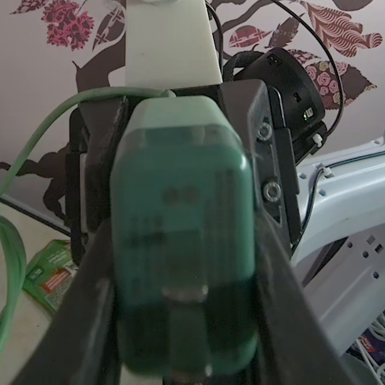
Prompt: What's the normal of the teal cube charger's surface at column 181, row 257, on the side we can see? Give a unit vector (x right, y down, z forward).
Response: [0.05, 0.35, -0.94]

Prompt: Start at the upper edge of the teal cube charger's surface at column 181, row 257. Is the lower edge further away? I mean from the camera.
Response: Yes.

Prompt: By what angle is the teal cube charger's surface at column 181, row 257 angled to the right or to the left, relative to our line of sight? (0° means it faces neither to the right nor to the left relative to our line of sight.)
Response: 2° right.

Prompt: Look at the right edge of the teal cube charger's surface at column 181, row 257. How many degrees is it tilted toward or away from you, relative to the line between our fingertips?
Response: 0°.

